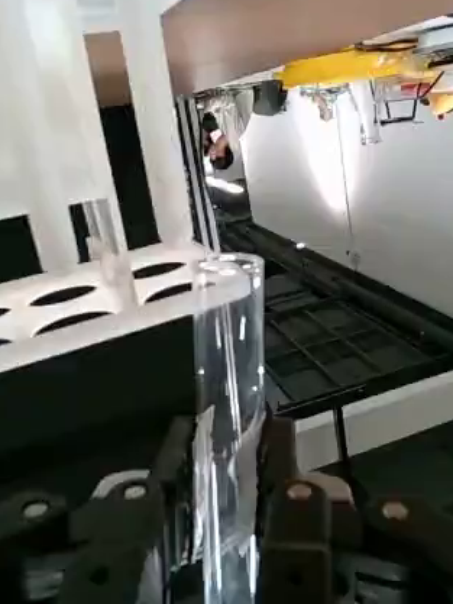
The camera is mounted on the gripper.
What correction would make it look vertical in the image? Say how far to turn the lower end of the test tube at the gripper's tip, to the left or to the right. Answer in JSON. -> {"turn": "right", "degrees": 1}
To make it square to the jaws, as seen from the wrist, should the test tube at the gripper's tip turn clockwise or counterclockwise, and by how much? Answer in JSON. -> {"turn": "CCW", "degrees": 2}
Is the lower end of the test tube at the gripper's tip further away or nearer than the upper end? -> further away
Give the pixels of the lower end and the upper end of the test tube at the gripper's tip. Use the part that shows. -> (224, 603) and (232, 254)
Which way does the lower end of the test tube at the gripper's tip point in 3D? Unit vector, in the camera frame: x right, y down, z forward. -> x=-0.02, y=0.99, z=0.17
